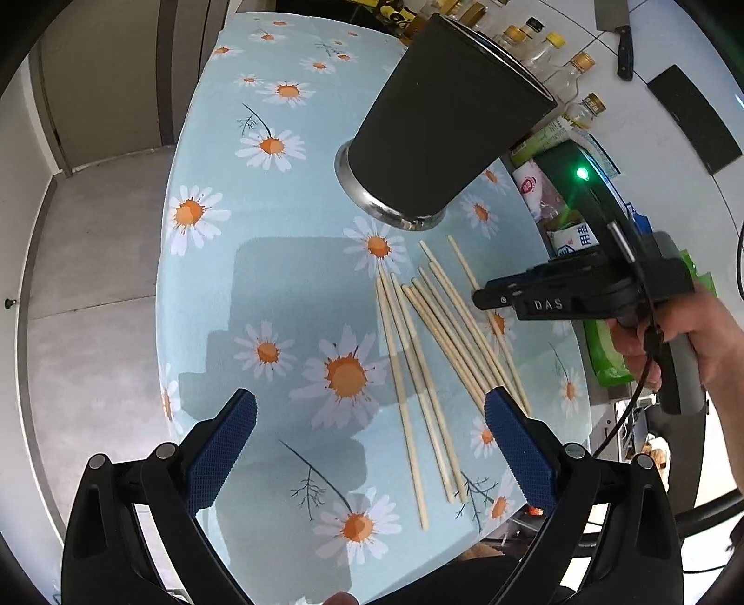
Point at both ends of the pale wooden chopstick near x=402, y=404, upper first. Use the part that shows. x=377, y=276 and x=426, y=530
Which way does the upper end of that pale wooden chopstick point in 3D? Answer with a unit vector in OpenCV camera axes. (-0.18, -0.94, 0.29)
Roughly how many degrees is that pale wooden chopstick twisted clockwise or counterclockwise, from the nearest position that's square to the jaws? 12 degrees counterclockwise
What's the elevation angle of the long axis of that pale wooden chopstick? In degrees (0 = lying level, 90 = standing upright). 1 degree
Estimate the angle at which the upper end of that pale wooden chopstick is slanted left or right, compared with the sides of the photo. 11 degrees left
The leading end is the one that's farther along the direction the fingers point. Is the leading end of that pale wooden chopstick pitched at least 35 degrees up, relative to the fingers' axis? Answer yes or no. yes
